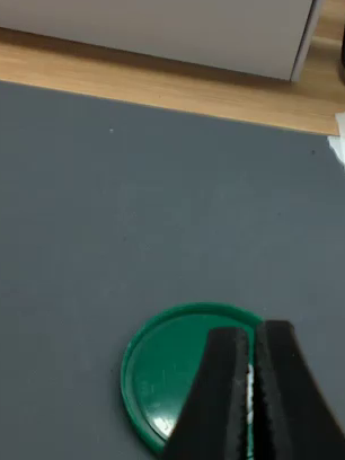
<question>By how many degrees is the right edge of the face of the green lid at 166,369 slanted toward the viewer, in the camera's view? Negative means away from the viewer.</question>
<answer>-7</answer>
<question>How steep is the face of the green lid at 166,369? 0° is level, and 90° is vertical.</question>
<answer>1°</answer>
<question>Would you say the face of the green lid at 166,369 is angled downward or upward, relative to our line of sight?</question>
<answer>Up</answer>
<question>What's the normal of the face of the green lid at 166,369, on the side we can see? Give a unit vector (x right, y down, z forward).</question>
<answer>(0.11, -0.71, -0.70)</answer>
